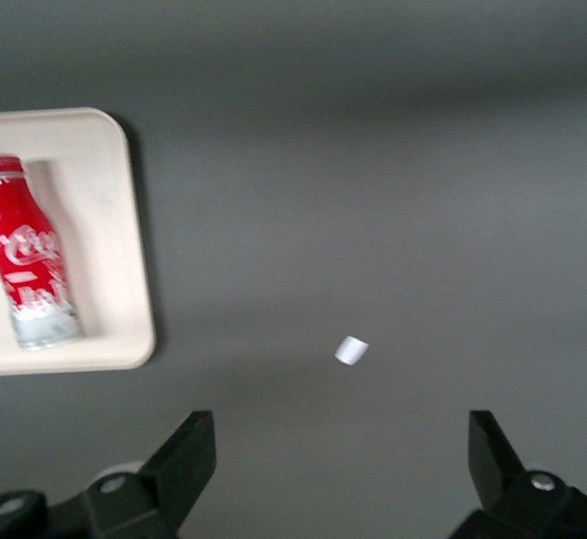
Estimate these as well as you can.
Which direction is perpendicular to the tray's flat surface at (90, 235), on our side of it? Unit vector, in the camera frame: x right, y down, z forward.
(-0.16, 0.12, -0.98)
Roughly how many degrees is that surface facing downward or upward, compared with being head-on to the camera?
4 degrees downward
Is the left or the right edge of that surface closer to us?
The right edge
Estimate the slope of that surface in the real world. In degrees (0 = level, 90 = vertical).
1 degree
